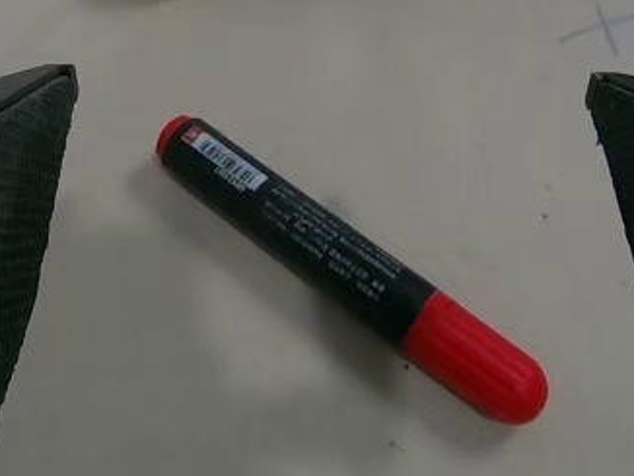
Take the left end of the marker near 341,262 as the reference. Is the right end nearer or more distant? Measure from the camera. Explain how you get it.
Ends: right 540,410; left 164,128
Axis, left to right (right, down, forward): (0.77, 0.56, -0.31)
Result: Nearer.

